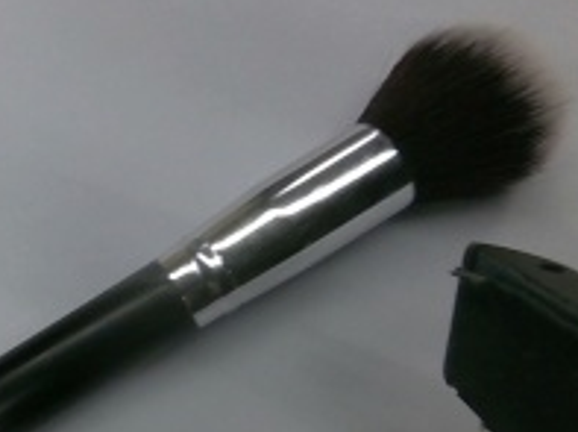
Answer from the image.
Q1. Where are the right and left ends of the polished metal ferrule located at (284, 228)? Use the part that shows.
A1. (399, 155) and (178, 295)

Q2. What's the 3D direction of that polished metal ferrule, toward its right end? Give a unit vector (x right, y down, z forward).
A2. (0.81, -0.53, 0.24)

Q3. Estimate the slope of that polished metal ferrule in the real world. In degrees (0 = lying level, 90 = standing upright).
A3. 3°

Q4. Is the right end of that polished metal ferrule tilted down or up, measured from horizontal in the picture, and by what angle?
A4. up by 32°

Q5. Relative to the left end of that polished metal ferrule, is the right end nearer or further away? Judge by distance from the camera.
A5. further away

